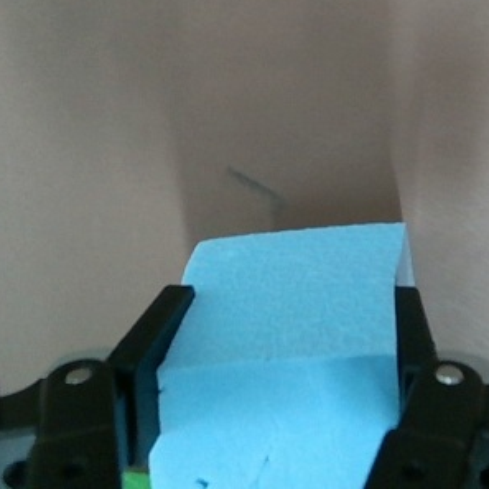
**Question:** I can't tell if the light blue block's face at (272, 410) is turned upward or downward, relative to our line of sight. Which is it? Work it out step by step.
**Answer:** Normal (right, down, forward): [-0.17, 0.31, -0.94]
Result: Down.

